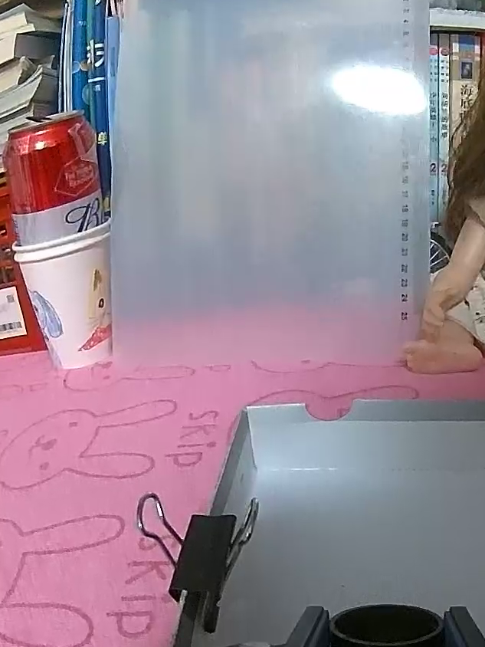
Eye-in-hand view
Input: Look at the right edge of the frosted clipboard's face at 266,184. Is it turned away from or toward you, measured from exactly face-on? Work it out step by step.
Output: Normal (right, down, forward): x=-0.23, y=0.05, z=-0.97
Result: Toward
